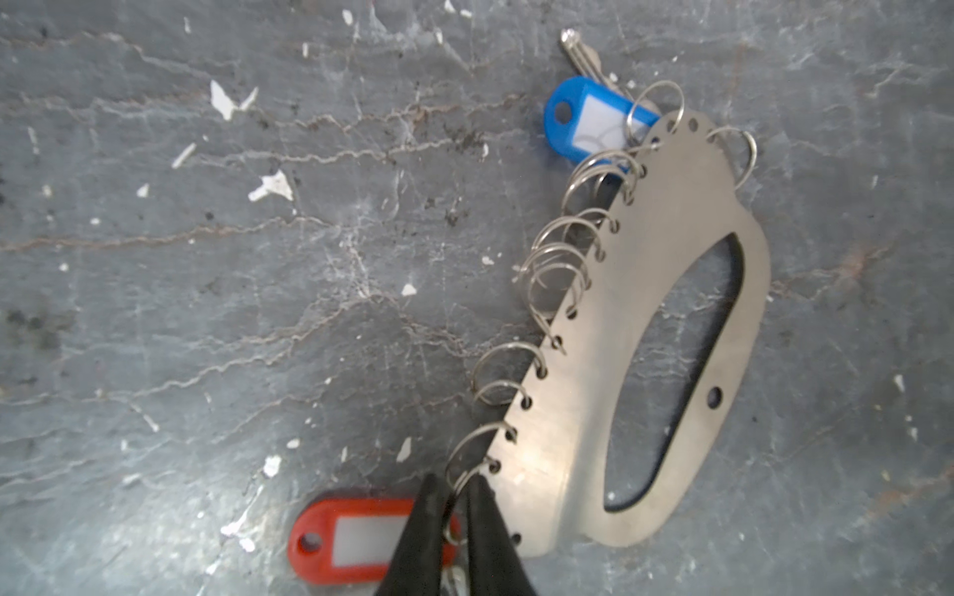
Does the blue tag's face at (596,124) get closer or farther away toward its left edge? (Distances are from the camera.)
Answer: closer
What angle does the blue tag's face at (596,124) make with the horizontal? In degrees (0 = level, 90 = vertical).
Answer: 16 deg
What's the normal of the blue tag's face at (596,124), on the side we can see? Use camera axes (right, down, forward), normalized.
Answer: (0.28, 0.27, -0.92)
